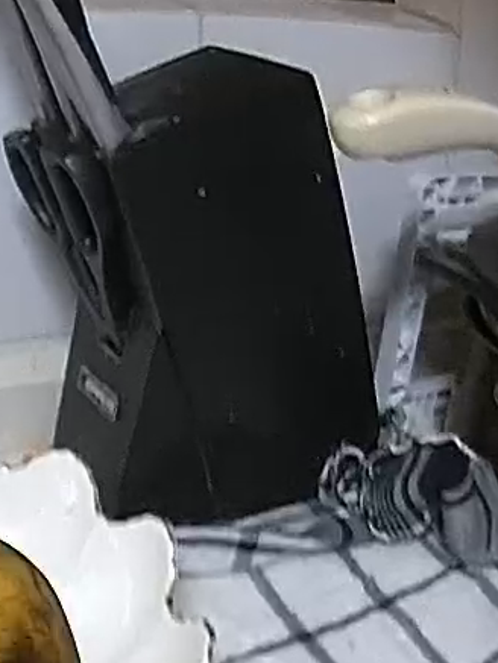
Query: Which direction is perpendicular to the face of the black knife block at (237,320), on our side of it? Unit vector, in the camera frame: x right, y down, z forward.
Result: [0.51, 0.39, -0.77]
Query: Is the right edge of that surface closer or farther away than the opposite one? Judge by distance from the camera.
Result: Farther away.
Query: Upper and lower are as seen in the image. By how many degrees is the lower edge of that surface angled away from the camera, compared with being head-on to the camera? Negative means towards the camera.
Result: 26
